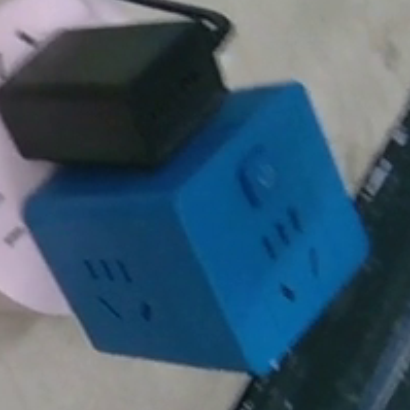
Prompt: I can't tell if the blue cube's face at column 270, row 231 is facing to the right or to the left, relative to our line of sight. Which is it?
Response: Right

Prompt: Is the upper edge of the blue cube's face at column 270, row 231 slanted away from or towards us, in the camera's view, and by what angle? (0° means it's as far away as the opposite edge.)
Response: 0°

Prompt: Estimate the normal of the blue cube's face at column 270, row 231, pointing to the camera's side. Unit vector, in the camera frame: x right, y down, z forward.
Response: [0.75, -0.03, -0.66]

